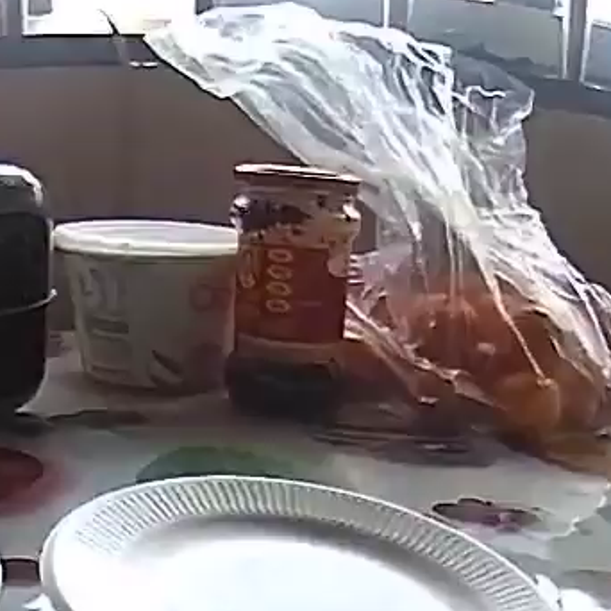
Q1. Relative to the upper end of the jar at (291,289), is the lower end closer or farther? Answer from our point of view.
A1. farther

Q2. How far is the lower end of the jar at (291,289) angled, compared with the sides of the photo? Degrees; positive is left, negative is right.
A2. 5

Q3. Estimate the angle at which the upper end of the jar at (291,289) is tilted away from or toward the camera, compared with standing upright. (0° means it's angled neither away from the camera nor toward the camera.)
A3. away by 1°

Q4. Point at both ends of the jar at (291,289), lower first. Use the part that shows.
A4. (279,413) and (301,166)

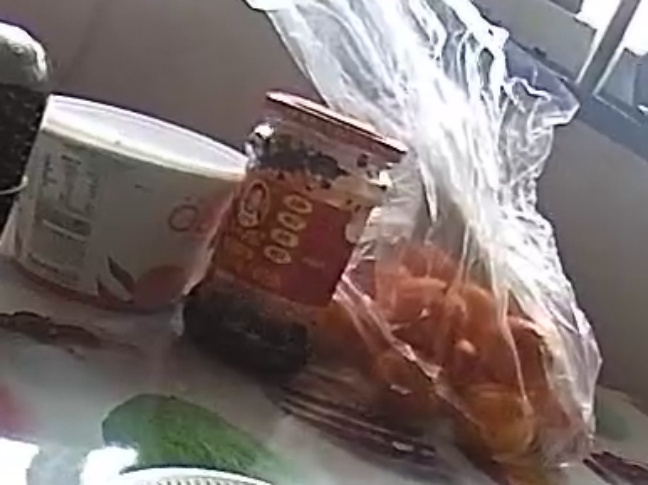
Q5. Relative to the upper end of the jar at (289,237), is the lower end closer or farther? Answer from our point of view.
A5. farther

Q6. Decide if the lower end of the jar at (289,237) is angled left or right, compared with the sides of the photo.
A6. left

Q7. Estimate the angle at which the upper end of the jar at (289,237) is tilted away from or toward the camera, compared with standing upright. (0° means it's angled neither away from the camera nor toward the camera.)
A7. away by 2°

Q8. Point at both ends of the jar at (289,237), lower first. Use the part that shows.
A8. (233,362) and (344,115)

